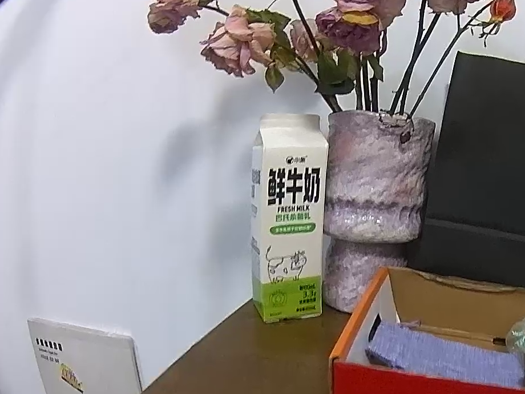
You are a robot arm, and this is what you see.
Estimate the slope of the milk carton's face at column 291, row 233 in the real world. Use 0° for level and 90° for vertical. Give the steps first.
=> Normal (right, down, forward): (0.19, 0.11, -0.98)
Up: (0.01, -0.99, -0.12)
Result: 89 degrees
